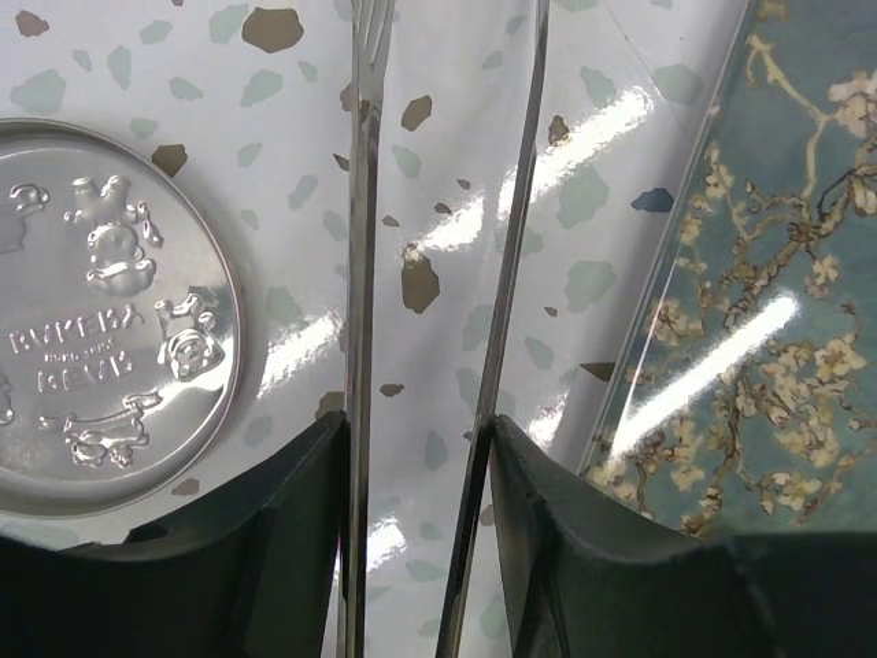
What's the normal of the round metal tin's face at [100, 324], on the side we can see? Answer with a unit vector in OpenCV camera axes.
(0.00, 0.09, -1.00)
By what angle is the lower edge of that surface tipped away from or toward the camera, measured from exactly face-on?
Away from the camera by 6 degrees.
